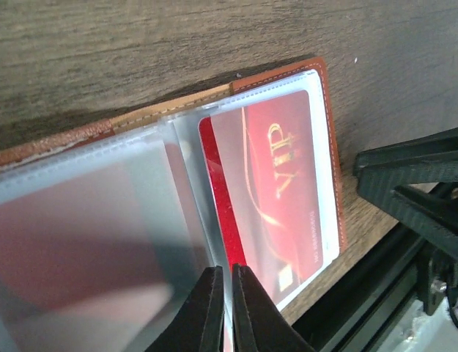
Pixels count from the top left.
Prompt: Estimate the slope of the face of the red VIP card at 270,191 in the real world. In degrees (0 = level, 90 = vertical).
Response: 2 degrees

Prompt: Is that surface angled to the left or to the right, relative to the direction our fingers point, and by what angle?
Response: to the right by 38 degrees

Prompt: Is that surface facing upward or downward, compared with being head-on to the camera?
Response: downward

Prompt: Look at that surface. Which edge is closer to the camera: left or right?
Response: the left edge

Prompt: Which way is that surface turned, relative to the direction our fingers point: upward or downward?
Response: upward

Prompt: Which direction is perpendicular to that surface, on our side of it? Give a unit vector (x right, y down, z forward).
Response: (0.61, 0.15, -0.78)

